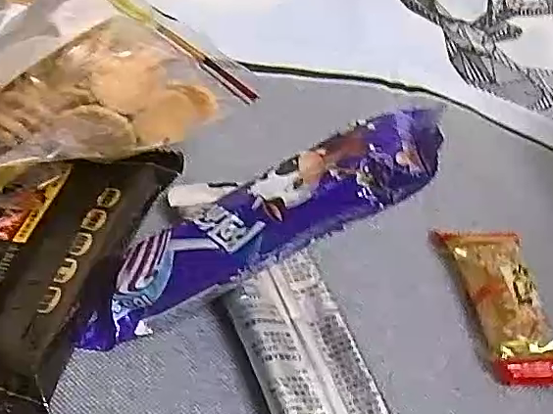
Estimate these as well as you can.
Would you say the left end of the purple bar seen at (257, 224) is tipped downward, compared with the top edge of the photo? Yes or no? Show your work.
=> Ends: left (72, 338); right (450, 127)
Result: Yes
